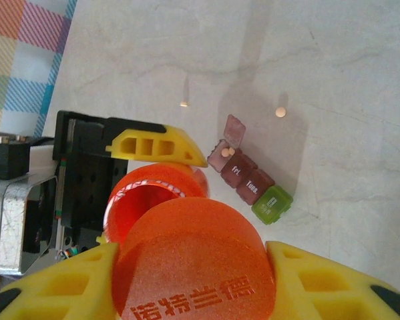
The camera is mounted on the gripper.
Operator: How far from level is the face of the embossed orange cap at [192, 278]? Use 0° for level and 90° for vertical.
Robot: 38°
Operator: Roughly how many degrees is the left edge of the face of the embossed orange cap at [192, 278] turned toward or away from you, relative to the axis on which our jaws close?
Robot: away by 1°
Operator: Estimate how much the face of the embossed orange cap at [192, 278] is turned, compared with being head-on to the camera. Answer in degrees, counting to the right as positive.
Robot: 0
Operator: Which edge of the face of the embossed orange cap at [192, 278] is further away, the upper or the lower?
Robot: lower
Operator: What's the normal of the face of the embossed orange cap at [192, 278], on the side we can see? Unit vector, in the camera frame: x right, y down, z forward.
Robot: (0.03, 0.25, -0.97)
